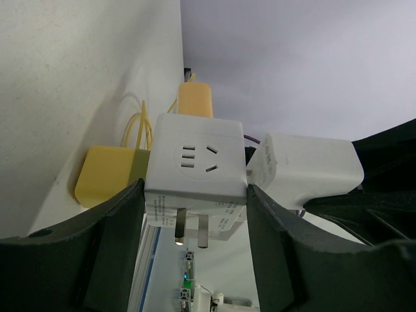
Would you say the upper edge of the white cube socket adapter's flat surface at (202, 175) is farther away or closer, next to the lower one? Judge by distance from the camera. Farther away
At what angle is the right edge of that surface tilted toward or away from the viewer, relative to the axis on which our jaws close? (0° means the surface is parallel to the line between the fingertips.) 7° away from the viewer
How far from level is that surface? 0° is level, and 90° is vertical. 83°
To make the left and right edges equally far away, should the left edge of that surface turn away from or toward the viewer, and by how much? Turn it 7° away from the viewer
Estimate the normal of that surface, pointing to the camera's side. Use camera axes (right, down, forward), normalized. x=0.12, y=-0.56, z=-0.82
